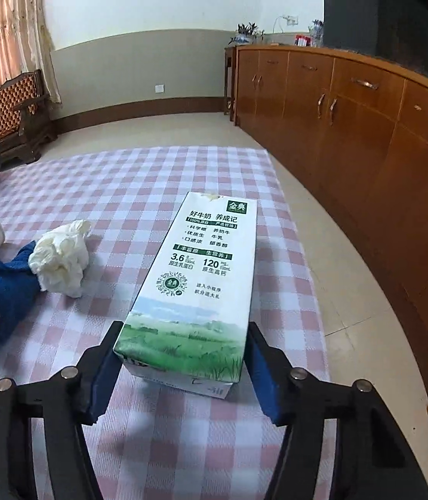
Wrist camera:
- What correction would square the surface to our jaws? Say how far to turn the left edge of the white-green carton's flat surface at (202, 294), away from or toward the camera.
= turn it 1° toward the camera
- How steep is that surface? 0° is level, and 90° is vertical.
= 2°
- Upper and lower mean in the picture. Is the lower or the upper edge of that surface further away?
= upper
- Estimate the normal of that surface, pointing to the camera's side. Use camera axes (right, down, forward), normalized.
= x=0.08, y=-0.70, z=-0.71
